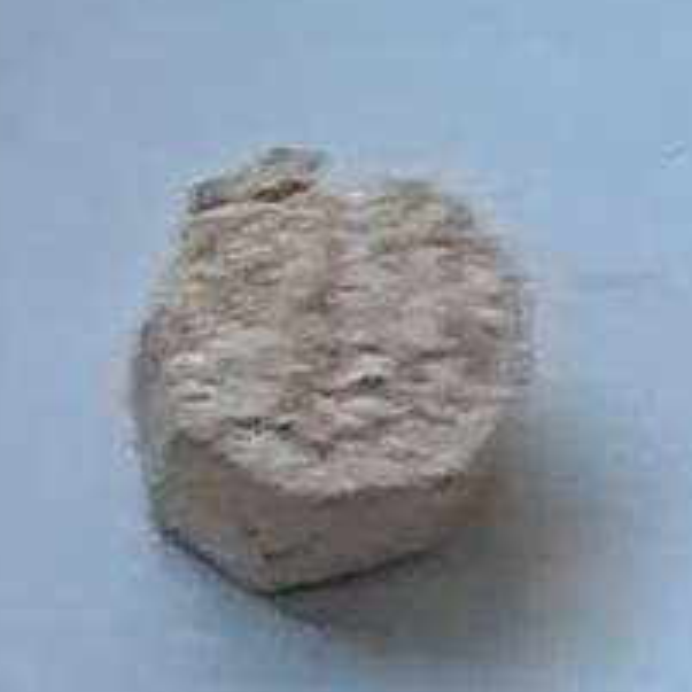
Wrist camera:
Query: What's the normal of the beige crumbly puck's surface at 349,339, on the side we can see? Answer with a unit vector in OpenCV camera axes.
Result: x=0.07, y=-0.46, z=-0.89
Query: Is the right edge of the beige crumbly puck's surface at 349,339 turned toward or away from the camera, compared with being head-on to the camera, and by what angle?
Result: away from the camera by 4 degrees
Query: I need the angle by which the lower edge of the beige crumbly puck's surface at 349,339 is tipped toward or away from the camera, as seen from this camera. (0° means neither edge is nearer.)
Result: toward the camera by 27 degrees
